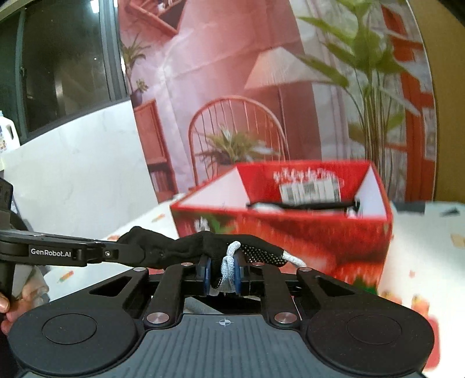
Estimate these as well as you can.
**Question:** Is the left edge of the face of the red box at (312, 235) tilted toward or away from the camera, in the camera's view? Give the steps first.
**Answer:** Normal (right, down, forward): x=-0.49, y=0.37, z=-0.79
Result: Away

